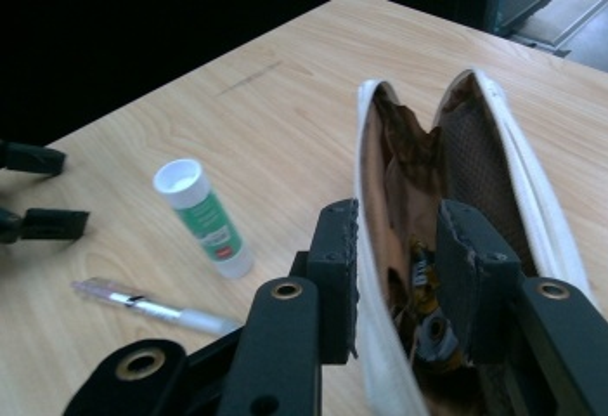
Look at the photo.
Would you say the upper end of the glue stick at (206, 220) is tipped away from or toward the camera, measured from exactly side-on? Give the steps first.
Ends: upper (168, 163); lower (242, 274)
Axis, lower to upper (right, down, forward): [-0.22, -0.65, -0.73]
Result: Toward the camera.
